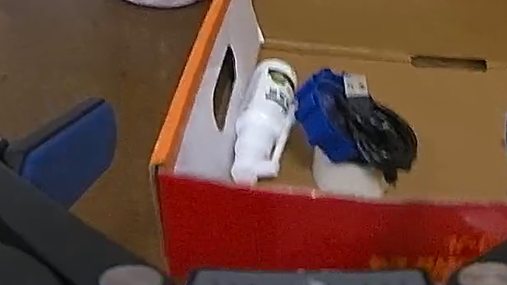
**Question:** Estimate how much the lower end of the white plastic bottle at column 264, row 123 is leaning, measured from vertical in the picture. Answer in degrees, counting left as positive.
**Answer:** 14

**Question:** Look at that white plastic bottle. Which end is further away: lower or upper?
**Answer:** Upper.

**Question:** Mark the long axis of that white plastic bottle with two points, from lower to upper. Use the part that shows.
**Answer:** column 249, row 186 and column 280, row 59

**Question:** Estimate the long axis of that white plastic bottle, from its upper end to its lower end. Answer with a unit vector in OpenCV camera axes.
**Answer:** (-0.19, 0.74, -0.65)

